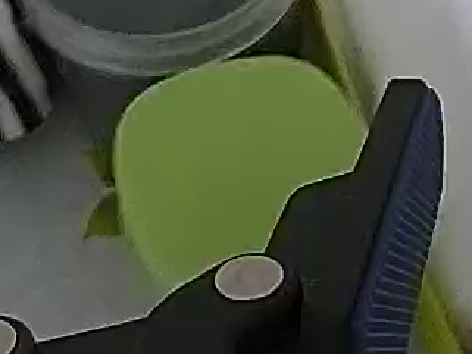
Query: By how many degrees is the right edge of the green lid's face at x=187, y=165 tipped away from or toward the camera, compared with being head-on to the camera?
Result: 7° toward
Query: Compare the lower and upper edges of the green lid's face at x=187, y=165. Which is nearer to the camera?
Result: lower
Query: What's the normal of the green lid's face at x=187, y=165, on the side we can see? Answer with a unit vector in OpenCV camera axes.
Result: (-0.07, -0.38, -0.92)
